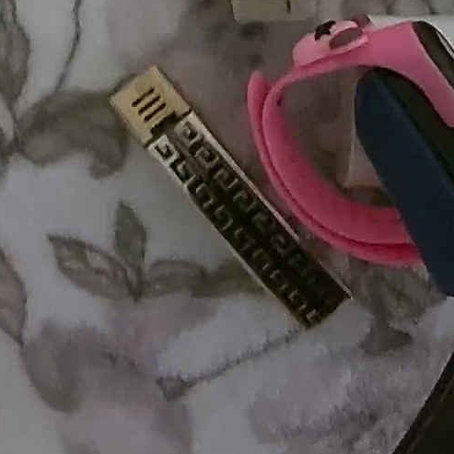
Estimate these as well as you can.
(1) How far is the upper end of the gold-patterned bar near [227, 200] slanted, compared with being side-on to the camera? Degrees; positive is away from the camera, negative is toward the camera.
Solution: -2
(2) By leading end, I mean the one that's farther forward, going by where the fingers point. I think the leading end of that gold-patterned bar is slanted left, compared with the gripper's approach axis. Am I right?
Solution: Yes
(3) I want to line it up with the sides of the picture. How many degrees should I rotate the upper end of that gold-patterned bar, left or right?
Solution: Turn it 39° right
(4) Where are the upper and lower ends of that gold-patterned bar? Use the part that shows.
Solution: [131, 77] and [327, 317]
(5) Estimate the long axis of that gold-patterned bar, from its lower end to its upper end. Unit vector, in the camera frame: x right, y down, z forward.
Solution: [-0.61, -0.79, -0.08]
